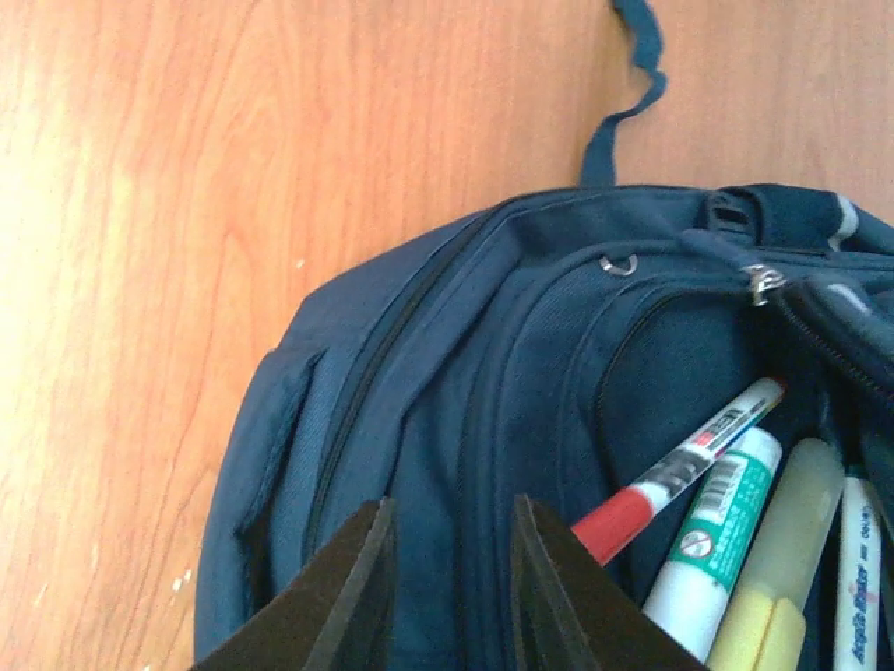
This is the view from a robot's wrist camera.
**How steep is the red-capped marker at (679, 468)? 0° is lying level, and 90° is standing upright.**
12°

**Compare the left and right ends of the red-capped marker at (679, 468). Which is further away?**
right

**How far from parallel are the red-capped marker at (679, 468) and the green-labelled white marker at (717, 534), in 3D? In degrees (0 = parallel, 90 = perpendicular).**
24°

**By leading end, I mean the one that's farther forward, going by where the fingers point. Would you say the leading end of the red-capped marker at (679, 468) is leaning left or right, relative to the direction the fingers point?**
right

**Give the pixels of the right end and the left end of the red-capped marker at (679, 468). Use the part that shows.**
(776, 381) and (587, 550)

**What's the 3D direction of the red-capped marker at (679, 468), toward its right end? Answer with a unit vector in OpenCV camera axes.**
x=0.75, y=-0.31, z=0.58

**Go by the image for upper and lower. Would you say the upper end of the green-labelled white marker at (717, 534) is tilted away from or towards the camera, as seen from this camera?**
away

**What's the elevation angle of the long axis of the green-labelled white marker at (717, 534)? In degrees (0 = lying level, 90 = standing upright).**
11°

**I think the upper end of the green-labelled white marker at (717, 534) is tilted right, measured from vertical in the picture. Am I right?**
yes

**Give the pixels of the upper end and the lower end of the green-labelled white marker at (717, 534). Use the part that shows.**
(759, 428) and (672, 644)

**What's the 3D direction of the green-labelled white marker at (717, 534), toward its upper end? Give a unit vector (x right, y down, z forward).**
x=0.57, y=-0.67, z=0.47

